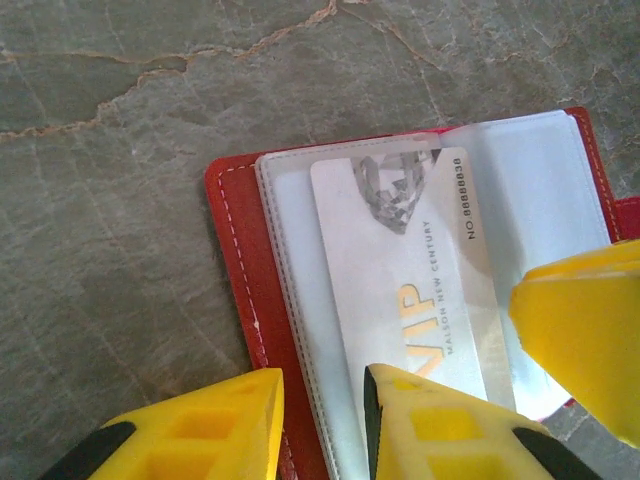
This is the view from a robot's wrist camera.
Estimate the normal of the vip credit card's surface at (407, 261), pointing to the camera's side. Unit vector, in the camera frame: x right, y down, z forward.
[0.41, -0.10, -0.90]
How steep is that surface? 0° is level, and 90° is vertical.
2°.
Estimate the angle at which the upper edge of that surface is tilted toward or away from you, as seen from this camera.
Away by 4°.
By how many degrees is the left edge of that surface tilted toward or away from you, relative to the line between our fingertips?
Toward by 25°.
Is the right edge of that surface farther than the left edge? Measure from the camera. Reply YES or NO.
YES
